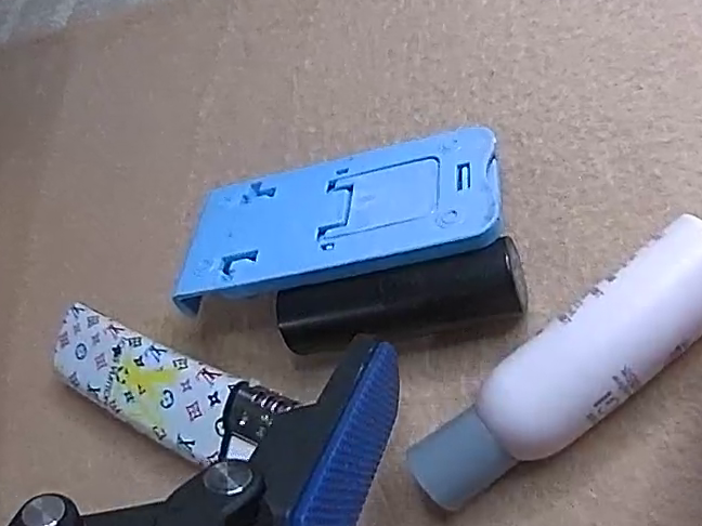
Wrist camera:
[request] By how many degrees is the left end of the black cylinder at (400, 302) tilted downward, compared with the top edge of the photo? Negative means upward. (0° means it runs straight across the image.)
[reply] 12
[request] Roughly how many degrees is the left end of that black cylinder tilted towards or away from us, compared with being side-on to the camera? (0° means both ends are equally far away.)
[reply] Away by 19°
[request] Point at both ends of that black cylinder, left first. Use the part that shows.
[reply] (278, 327) and (522, 275)
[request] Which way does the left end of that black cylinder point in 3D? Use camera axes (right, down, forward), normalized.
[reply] x=-0.90, y=0.21, z=0.38
